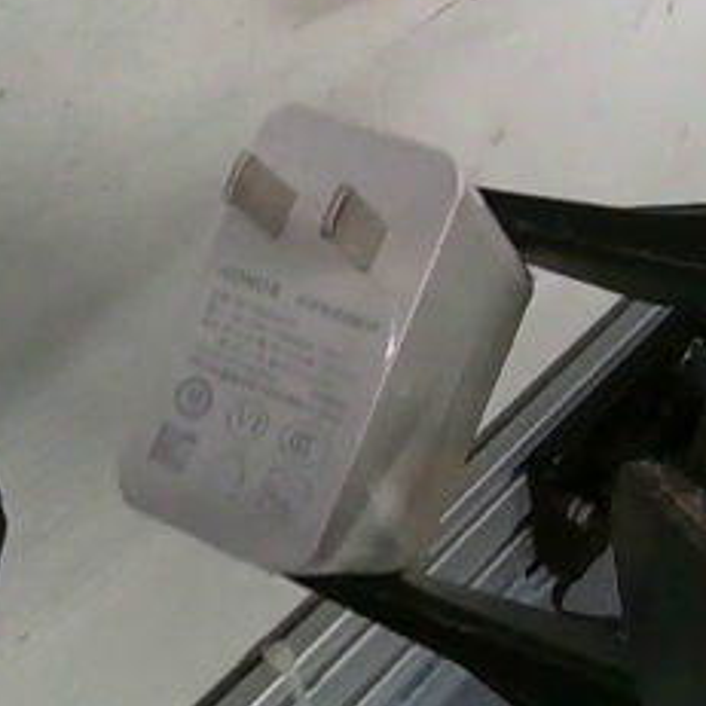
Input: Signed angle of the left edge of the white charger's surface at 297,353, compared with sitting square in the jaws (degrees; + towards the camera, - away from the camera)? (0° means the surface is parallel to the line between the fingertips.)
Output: -11
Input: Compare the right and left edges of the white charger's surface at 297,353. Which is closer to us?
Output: Right.
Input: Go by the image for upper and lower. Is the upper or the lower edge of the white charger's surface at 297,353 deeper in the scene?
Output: Upper.
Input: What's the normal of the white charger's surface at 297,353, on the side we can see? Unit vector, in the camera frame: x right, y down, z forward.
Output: x=-0.19, y=-0.23, z=-0.95
